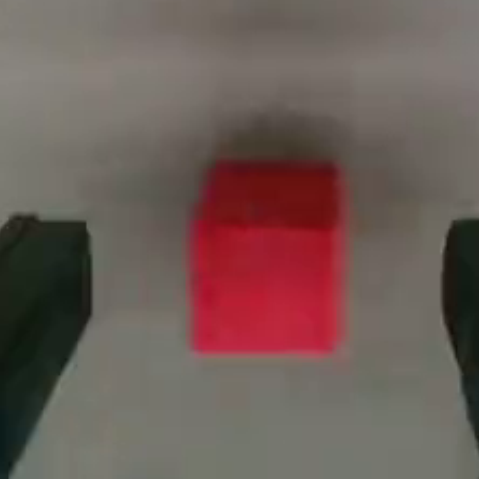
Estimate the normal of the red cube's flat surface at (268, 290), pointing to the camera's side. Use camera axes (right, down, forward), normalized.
x=-0.05, y=0.47, z=-0.88
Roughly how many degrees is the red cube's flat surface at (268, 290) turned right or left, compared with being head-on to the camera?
left by 1 degree
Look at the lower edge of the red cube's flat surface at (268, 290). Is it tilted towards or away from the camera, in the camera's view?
away
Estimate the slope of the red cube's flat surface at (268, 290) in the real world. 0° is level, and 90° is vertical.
3 degrees
